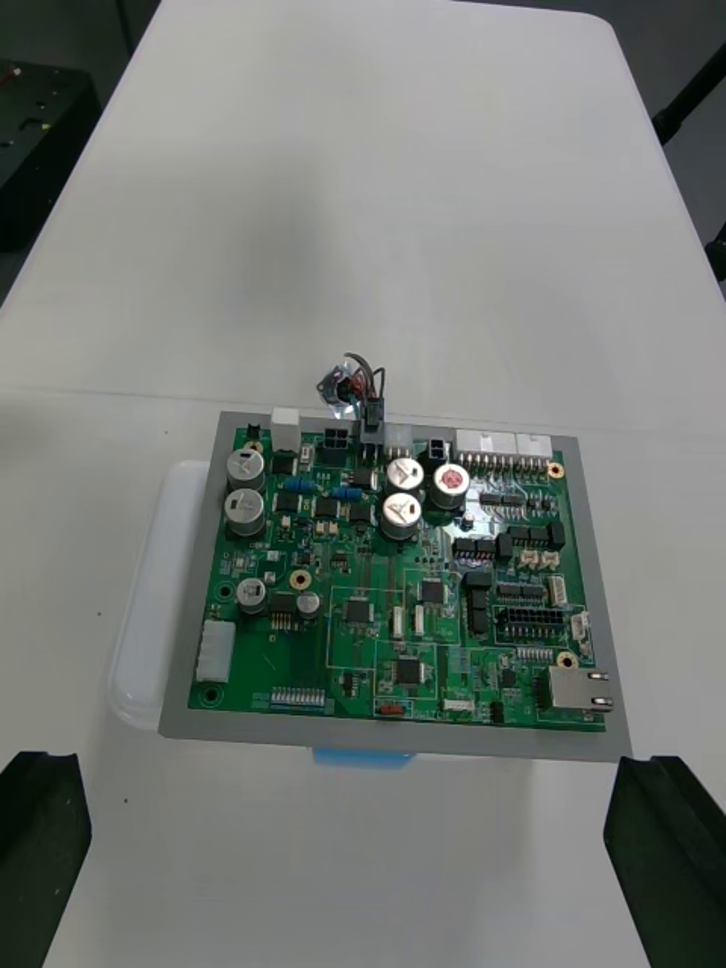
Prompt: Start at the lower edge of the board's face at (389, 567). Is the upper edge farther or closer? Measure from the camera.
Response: farther

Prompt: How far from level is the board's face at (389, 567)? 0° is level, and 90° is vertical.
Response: 2 degrees

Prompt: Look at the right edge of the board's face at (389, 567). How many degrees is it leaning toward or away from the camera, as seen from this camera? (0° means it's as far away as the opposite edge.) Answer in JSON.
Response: {"direction": "away", "degrees": 7}

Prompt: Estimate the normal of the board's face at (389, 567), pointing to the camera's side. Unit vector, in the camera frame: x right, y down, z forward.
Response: x=0.07, y=-0.51, z=-0.86

